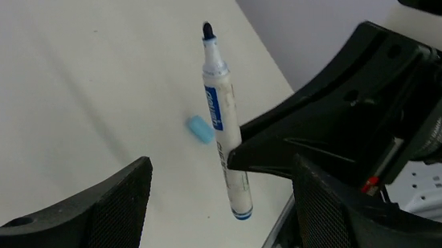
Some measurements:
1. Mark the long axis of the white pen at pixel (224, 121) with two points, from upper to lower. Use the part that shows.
(207, 22) and (241, 220)
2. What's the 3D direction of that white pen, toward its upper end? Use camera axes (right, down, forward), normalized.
x=-0.15, y=-0.83, z=-0.54
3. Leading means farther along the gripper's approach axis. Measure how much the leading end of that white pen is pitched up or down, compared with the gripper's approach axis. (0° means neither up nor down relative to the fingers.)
72° up.
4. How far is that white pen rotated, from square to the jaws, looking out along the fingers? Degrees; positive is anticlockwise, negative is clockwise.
9
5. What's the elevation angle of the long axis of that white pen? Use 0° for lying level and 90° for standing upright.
34°.
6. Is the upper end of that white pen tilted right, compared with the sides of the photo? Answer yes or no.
No.
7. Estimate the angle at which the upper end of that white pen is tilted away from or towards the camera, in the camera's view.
36° towards the camera.
